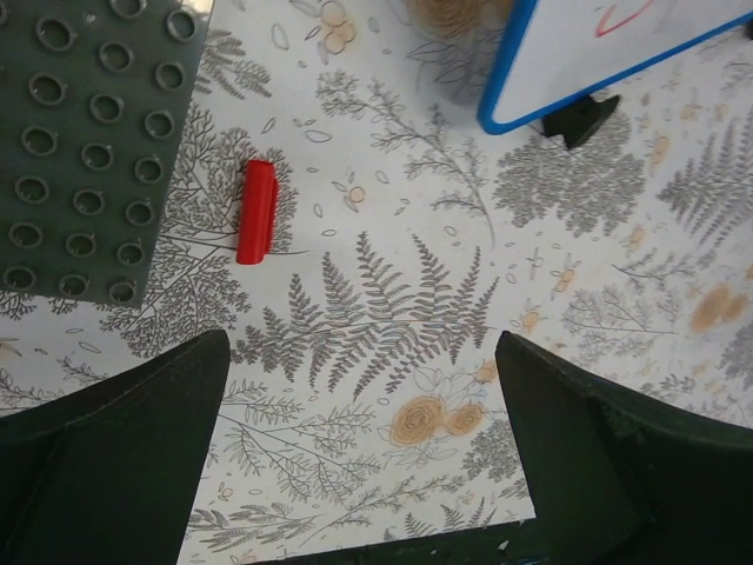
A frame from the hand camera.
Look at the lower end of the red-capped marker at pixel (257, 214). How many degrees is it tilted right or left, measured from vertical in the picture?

7° left.

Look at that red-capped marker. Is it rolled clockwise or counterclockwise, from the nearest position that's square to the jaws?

Clockwise.

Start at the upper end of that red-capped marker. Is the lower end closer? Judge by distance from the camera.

No.

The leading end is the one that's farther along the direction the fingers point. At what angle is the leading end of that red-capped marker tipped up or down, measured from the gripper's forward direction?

61° up.

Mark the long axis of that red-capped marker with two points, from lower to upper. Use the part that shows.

(251, 265) and (264, 161)

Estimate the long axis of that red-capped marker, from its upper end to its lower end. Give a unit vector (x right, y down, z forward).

(-0.20, 0.92, 0.35)

